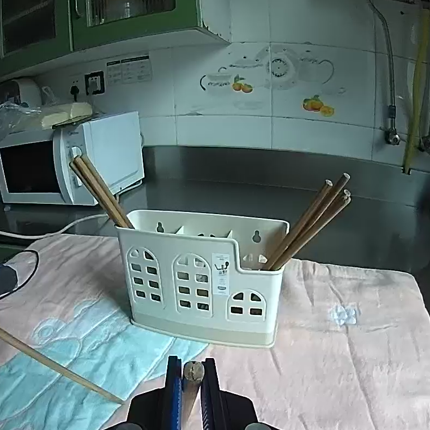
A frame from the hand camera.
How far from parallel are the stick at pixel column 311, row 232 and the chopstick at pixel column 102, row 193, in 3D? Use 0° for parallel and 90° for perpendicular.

52°

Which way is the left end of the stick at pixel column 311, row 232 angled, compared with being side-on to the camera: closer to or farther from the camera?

farther from the camera

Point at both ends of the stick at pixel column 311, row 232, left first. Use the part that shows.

column 270, row 270 and column 350, row 193

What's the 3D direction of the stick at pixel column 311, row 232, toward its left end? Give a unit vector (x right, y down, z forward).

(-0.39, 0.60, 0.70)

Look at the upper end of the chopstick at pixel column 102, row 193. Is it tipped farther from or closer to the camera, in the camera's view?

closer to the camera

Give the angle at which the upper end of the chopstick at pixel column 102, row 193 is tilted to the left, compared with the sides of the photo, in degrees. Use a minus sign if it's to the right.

36

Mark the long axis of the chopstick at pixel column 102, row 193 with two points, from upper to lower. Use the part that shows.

column 75, row 156 and column 129, row 230

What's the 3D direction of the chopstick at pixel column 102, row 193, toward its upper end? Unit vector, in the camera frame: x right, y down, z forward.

(-0.43, -0.79, -0.44)

